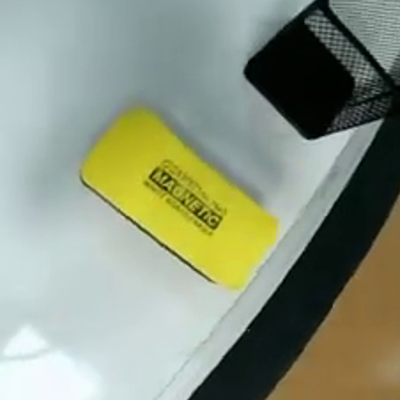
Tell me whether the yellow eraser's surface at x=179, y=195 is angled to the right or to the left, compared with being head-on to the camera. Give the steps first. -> Normal (right, down, forward): x=0.29, y=-0.05, z=-0.96
Result: right
